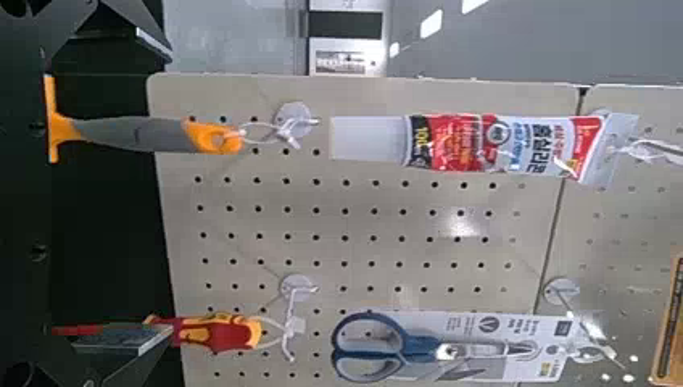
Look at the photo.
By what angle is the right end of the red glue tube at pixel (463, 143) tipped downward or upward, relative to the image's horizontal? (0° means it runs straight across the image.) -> 2 degrees down
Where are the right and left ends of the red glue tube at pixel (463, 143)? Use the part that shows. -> (631, 150) and (331, 138)
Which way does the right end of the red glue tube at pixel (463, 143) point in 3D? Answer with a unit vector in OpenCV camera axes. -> x=1.00, y=0.03, z=0.03
